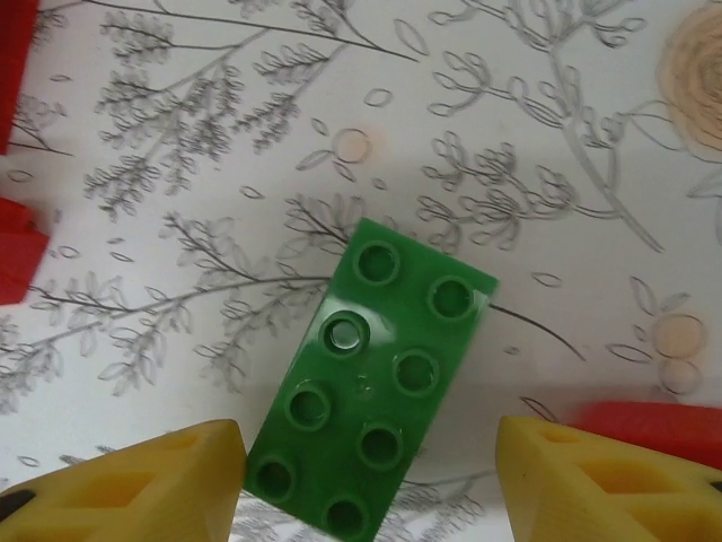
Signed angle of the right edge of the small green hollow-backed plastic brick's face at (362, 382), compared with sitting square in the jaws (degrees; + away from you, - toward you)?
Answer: -4
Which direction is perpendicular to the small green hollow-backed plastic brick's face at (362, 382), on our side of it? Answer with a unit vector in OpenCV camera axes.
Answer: [-0.07, -0.02, -1.00]
